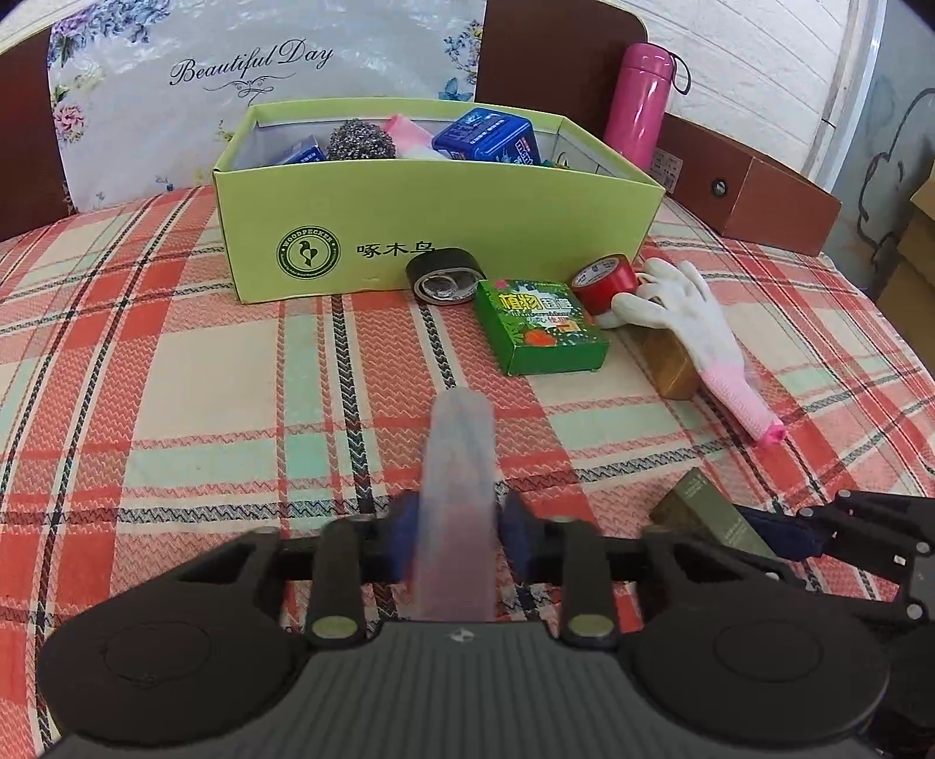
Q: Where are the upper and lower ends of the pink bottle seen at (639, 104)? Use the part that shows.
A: (652, 44) and (624, 164)
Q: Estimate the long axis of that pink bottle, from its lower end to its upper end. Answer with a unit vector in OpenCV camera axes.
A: x=0.18, y=-0.83, z=-0.52
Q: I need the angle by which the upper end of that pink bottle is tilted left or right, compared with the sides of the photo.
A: Right by 13 degrees
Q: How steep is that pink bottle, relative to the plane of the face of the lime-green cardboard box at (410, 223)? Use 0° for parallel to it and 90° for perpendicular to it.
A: 16 degrees
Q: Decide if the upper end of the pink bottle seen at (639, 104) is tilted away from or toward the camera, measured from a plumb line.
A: Away
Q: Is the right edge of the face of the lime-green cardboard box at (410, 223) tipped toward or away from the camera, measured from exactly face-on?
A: Away
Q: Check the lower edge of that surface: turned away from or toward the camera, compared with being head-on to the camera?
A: Away
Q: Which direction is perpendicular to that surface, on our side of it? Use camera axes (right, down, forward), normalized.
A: x=0.28, y=0.76, z=-0.59
